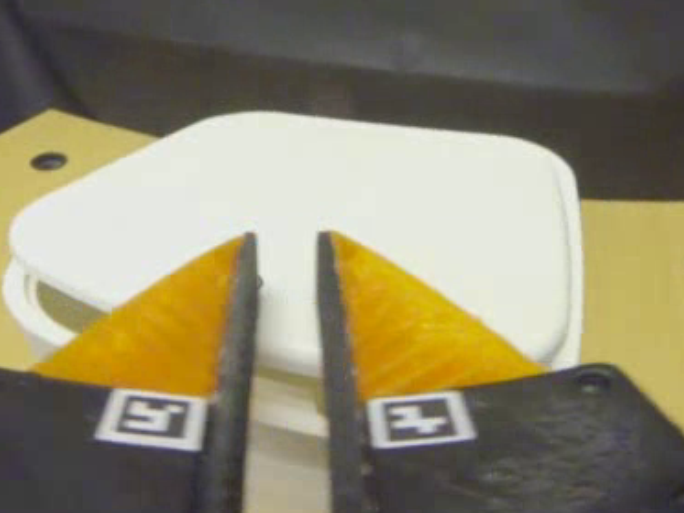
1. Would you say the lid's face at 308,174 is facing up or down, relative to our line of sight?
up
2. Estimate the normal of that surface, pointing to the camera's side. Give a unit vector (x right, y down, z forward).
[-0.05, -0.76, -0.65]
